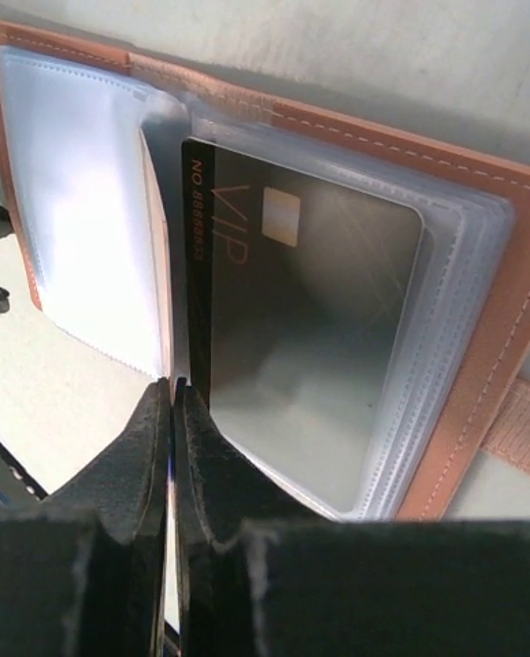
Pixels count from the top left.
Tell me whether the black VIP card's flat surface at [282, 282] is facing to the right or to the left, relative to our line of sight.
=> left
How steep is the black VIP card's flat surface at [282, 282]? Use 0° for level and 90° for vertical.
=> 2 deg
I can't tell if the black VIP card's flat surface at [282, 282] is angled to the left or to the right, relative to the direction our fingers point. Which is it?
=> left
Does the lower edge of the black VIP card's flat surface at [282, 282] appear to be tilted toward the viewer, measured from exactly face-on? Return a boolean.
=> false
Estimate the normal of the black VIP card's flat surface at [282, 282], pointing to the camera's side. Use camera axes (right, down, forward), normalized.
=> [-0.54, 0.49, -0.69]
